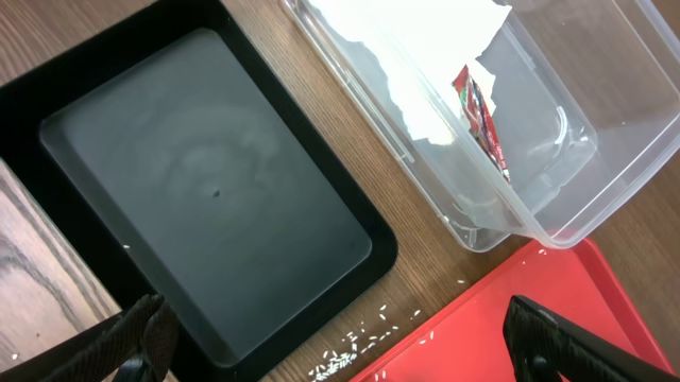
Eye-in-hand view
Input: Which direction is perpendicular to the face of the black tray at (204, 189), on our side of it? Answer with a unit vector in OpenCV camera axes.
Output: x=0.18, y=-0.09, z=-0.98
